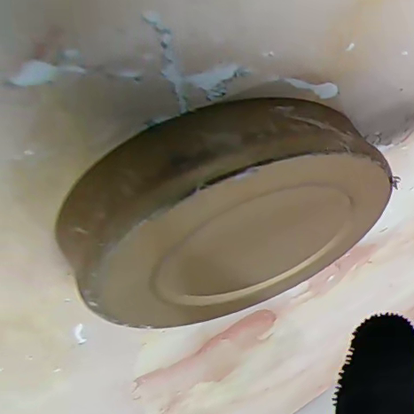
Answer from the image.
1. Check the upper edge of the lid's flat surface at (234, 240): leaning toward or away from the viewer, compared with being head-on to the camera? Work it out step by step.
Normal (right, down, forward): x=0.41, y=0.75, z=-0.52
Result: toward the viewer
